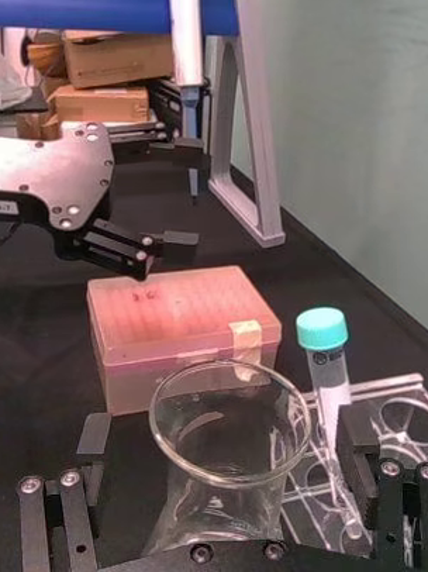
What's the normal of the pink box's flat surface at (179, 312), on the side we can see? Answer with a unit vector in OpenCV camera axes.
x=0.08, y=-0.82, z=-0.56

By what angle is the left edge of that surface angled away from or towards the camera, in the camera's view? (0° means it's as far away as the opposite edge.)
5° towards.

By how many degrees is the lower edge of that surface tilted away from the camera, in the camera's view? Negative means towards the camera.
-53

